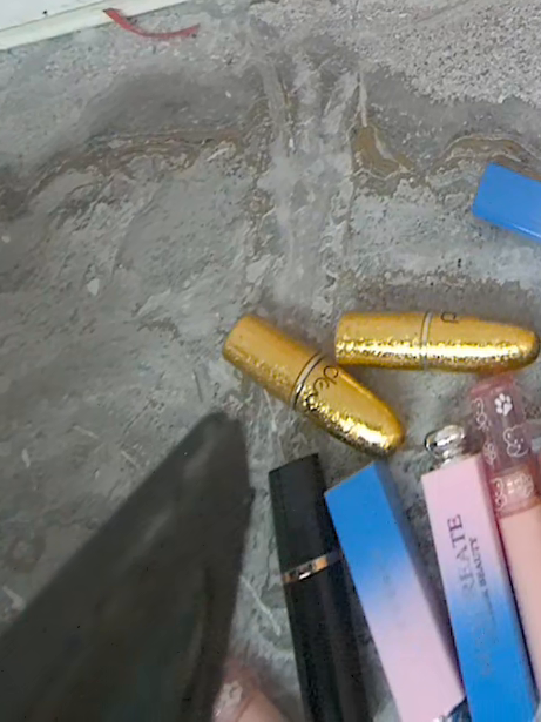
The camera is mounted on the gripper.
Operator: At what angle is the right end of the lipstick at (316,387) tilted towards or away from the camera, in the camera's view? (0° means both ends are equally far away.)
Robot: 17° towards the camera
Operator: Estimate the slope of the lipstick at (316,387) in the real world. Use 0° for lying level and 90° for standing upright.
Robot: 1°
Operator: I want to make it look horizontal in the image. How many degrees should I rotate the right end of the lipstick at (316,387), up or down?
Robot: turn it 35° up
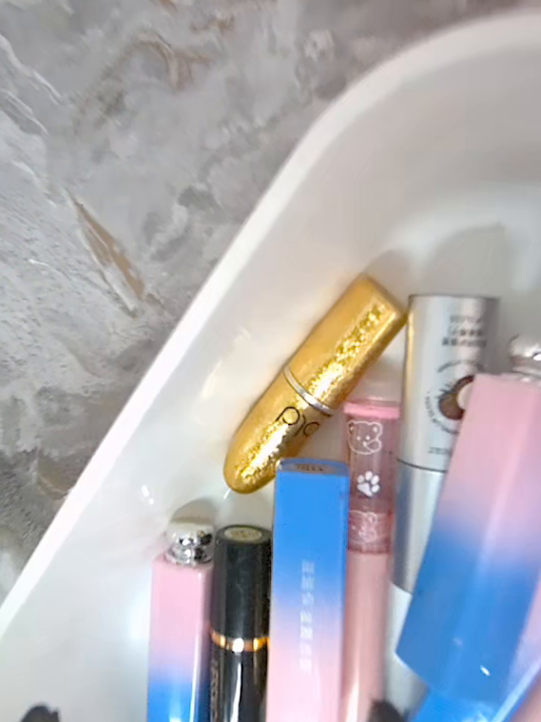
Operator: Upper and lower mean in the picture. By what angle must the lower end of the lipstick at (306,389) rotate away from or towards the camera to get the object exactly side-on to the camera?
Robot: turn it 20° towards the camera
